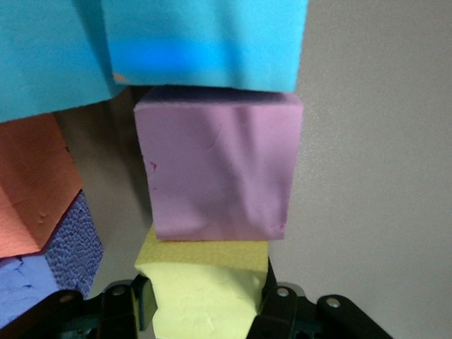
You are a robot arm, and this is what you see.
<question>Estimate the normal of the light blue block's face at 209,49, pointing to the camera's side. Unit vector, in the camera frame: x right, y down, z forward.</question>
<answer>(-0.02, 0.50, -0.87)</answer>
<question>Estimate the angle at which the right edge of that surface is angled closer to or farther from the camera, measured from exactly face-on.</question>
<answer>closer to the camera by 4°</answer>
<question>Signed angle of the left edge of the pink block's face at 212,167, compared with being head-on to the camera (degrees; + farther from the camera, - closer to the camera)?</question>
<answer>2</answer>
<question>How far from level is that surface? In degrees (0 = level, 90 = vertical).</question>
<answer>2°</answer>
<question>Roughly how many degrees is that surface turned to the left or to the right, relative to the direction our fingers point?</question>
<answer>0°</answer>
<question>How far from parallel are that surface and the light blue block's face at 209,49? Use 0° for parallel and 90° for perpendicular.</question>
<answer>2°</answer>
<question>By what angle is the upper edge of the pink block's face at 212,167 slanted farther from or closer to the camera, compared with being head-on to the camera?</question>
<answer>closer to the camera by 30°</answer>
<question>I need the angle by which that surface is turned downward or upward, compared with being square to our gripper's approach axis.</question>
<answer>downward by 26°</answer>
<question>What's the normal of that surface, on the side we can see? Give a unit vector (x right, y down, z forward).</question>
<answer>(0.01, 0.51, -0.86)</answer>
